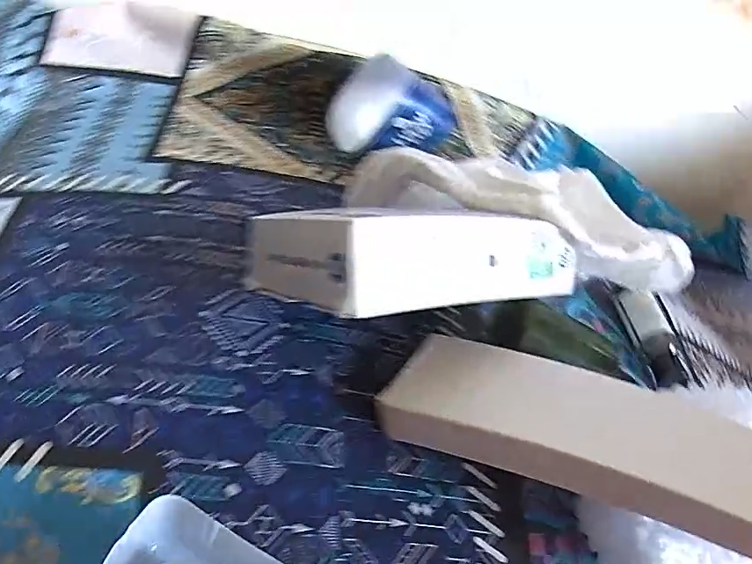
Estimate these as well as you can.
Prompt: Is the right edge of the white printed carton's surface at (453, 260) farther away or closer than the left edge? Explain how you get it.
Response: Normal (right, down, forward): (0.62, 0.12, -0.78)
Result: Farther away

